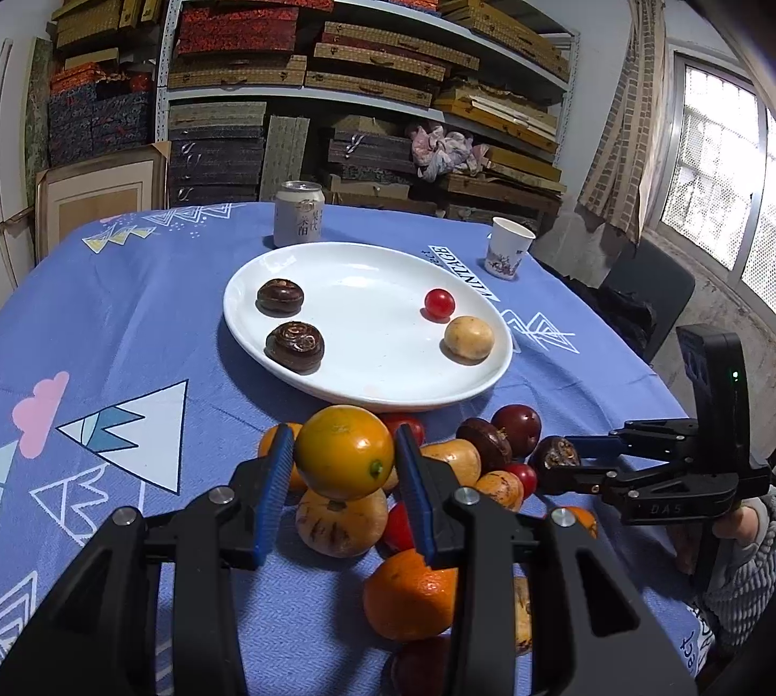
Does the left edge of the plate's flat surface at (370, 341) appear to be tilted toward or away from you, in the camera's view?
toward
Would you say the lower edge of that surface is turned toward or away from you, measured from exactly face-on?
toward
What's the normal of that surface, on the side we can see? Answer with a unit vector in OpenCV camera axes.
(0.23, -0.77, -0.60)
